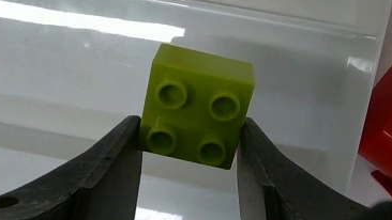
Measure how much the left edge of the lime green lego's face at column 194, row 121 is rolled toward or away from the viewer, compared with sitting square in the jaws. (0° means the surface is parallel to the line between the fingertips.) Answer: 2 degrees away
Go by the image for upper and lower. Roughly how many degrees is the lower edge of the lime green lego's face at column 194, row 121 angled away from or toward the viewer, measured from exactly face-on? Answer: 26 degrees away
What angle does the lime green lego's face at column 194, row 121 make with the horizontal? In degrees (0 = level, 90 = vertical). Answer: 12 degrees
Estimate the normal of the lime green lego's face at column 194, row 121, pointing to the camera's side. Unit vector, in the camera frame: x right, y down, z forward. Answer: x=-0.06, y=0.42, z=-0.91
